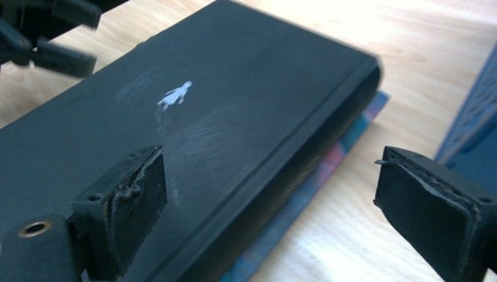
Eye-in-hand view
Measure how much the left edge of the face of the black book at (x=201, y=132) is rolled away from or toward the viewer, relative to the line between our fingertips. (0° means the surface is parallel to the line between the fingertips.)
7° away.
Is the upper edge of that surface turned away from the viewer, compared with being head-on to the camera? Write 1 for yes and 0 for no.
1
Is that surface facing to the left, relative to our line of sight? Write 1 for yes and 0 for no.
1
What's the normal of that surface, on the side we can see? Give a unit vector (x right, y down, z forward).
(-0.11, -0.55, -0.83)
